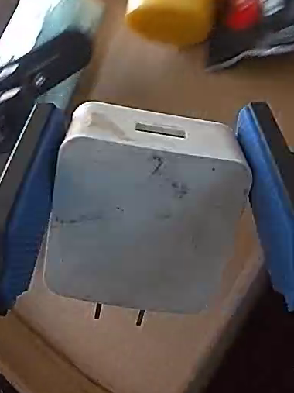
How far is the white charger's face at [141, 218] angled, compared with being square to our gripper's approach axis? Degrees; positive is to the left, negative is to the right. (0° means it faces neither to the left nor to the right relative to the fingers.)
6
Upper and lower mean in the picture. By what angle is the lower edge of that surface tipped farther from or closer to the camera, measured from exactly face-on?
Farther by 25°.
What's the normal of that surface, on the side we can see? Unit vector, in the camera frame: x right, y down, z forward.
[-0.10, 0.38, -0.92]
